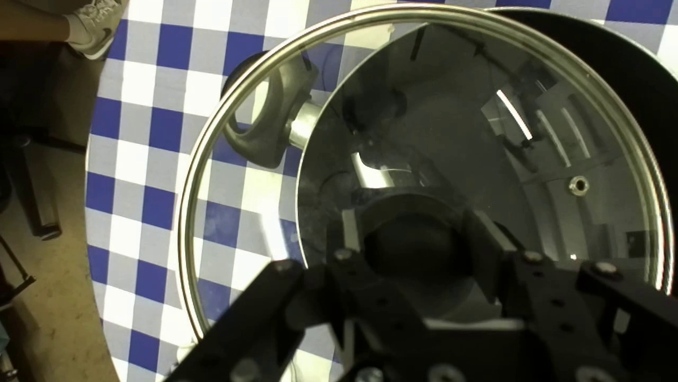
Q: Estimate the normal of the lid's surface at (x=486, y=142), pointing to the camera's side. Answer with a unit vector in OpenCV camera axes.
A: [-0.17, 0.02, -0.99]
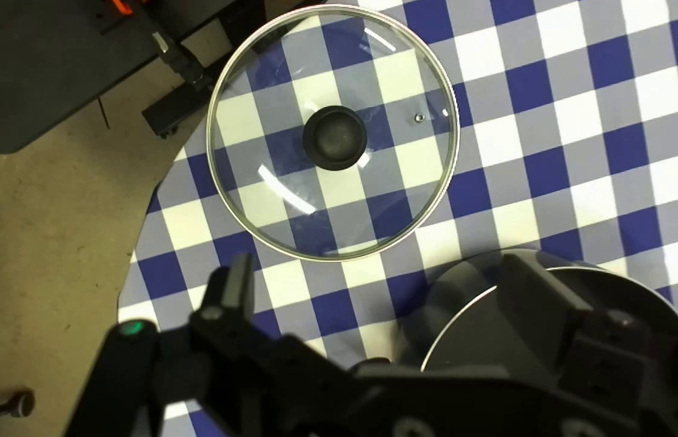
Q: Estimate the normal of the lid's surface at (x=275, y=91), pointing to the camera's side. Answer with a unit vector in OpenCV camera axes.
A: [0.07, 0.15, -0.99]
